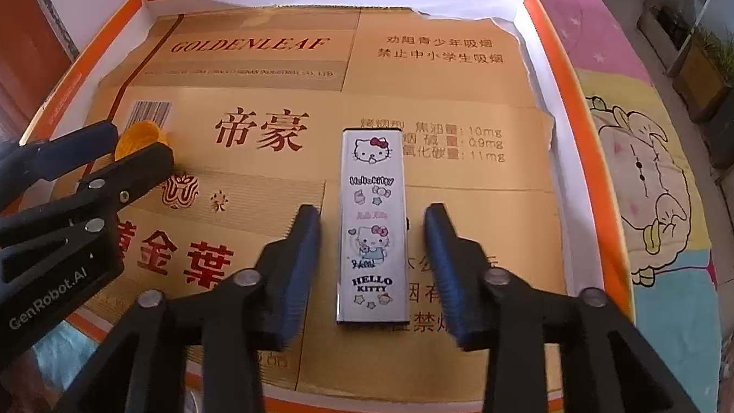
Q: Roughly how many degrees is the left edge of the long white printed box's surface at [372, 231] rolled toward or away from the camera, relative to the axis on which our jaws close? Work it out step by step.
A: Normal (right, down, forward): [-0.06, -0.34, -0.94]
Line between the fingertips: [1.00, 0.00, -0.02]
Result: 3° away from the camera.
